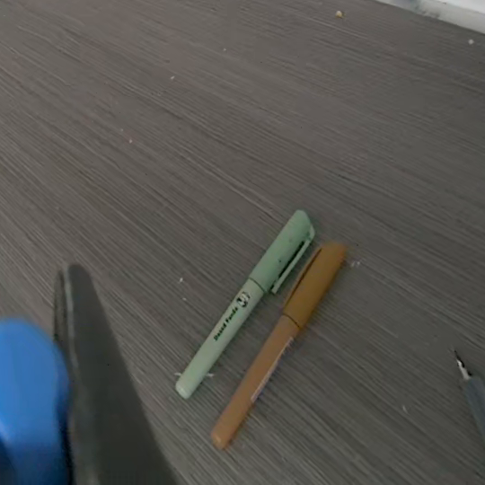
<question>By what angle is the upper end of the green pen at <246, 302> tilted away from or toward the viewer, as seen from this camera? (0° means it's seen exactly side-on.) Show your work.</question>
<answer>Ends: upper <311, 217>; lower <177, 391>
Axis, lower to upper (right, down, forward): [0.64, -0.71, 0.28]
Result: 13° away</answer>
